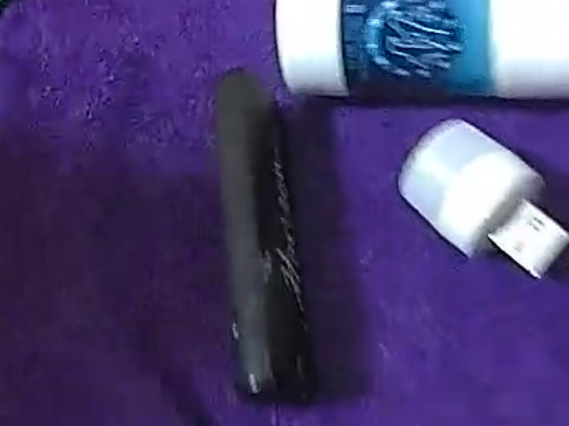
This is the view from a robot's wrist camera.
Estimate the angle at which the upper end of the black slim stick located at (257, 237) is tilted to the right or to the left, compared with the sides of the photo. 6 degrees to the left
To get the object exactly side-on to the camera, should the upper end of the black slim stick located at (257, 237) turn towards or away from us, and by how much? turn it 28 degrees towards us
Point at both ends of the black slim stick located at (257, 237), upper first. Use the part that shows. (240, 69) and (277, 405)
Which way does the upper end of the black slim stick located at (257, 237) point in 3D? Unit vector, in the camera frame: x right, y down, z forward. [-0.11, -0.87, 0.48]
